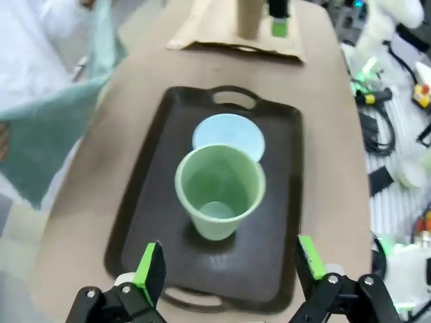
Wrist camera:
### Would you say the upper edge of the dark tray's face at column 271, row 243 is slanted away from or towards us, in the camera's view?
away

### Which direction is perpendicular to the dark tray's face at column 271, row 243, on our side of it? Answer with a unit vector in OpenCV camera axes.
(0.04, -0.48, -0.88)

